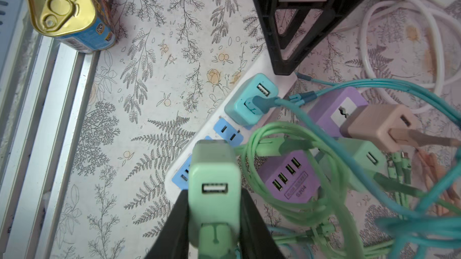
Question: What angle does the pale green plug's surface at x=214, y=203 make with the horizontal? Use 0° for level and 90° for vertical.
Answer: 6°

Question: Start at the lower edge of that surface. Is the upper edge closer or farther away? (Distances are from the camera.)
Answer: closer

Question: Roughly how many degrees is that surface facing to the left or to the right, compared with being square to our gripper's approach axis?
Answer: right by 2°

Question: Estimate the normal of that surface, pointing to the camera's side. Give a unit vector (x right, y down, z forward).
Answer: x=0.14, y=0.14, z=-0.98

